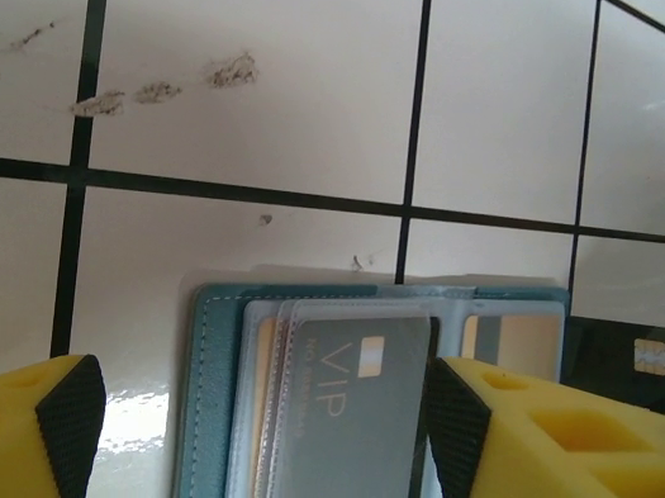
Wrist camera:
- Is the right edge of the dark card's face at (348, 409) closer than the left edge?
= No
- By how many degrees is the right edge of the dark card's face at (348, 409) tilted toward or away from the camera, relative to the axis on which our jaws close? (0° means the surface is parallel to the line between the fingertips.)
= Away by 30°
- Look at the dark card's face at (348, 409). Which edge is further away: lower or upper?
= Lower
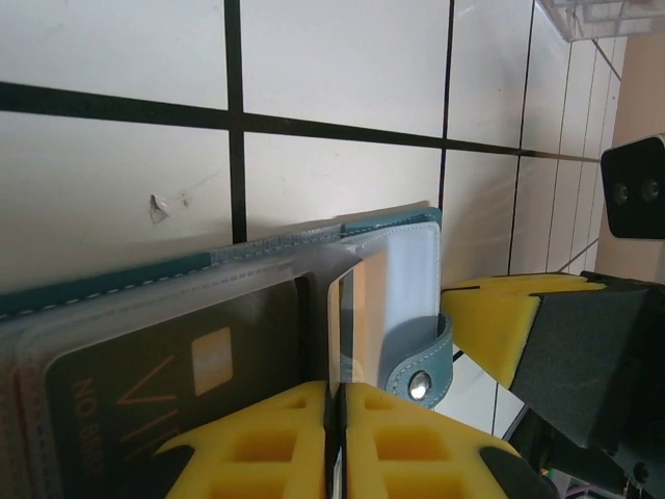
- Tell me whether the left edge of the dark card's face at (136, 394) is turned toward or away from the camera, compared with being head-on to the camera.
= Toward
